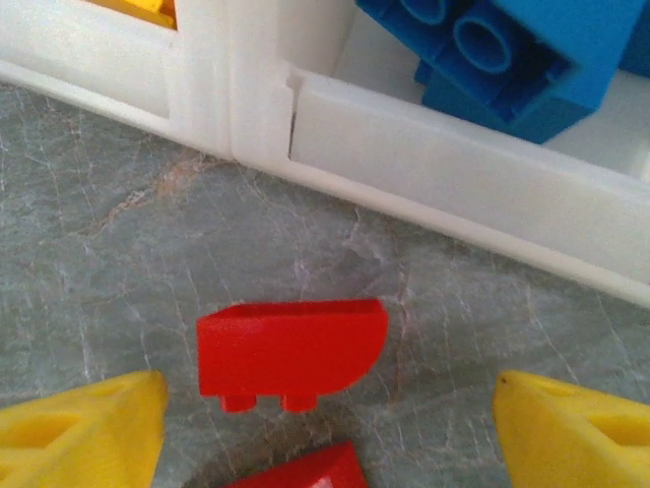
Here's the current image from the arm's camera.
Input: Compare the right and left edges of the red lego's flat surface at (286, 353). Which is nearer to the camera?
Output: right
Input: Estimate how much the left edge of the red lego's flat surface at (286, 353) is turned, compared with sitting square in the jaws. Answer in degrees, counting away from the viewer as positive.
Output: 4
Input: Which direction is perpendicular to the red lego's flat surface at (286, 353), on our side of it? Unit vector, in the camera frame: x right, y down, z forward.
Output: x=-0.09, y=-0.02, z=-1.00
